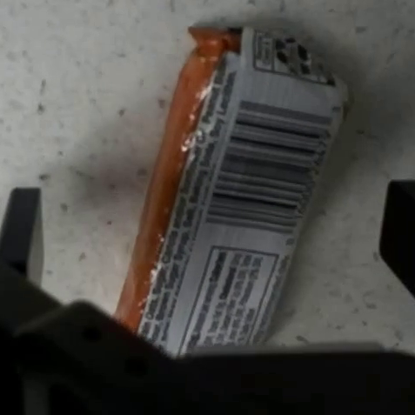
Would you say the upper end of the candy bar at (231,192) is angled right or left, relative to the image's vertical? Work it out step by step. Ends: upper (281,30); lower (180,356)
Result: Right
